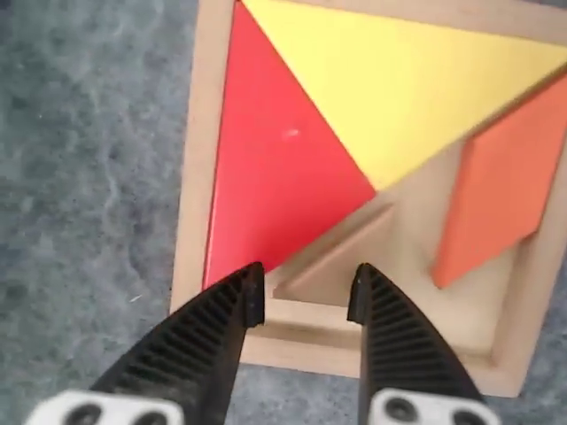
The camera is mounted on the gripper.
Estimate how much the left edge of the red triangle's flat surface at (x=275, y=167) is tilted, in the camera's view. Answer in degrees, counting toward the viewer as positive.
-2
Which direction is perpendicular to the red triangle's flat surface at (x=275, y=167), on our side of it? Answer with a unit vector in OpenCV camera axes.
[-0.02, 0.19, -0.98]
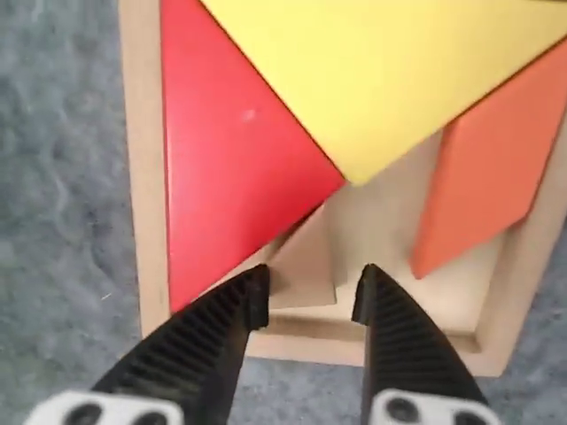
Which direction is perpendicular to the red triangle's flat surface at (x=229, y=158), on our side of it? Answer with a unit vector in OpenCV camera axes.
[-0.03, 0.36, -0.93]
